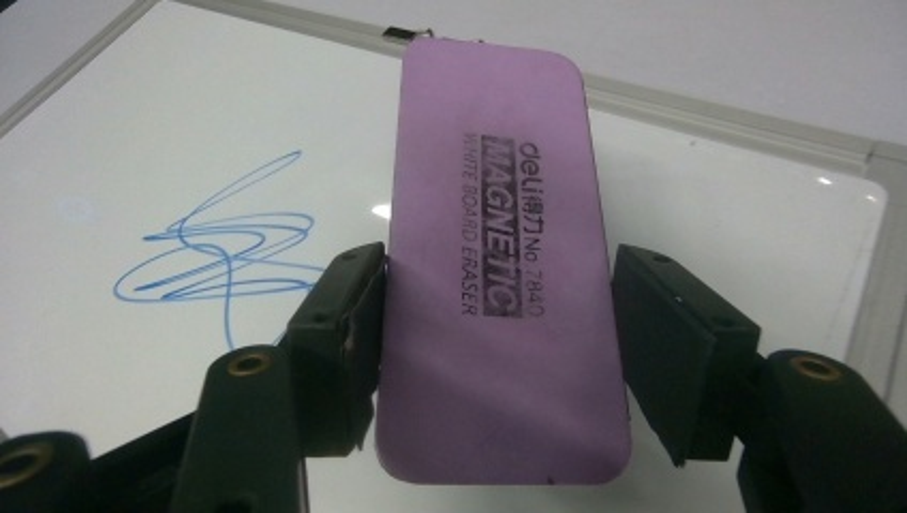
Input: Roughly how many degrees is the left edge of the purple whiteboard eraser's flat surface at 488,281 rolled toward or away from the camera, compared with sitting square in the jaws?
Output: Toward the camera by 3°
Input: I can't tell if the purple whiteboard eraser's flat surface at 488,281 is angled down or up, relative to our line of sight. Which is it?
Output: Up
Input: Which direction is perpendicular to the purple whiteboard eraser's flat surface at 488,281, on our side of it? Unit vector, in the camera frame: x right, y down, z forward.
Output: (0.05, -0.36, -0.93)
